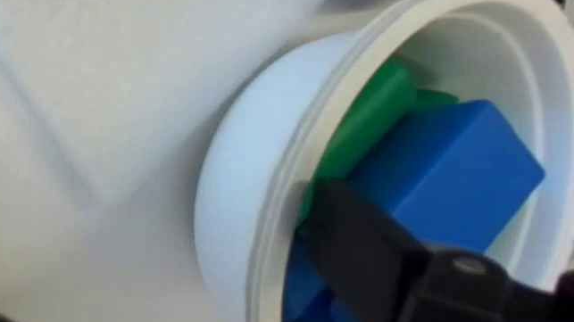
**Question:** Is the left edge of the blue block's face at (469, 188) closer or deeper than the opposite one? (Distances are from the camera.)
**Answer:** Closer

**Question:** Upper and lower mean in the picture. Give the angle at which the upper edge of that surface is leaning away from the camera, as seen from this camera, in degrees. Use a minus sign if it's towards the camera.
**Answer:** -3

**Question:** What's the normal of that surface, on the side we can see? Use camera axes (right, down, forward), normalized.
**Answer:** (0.56, 0.01, -0.83)

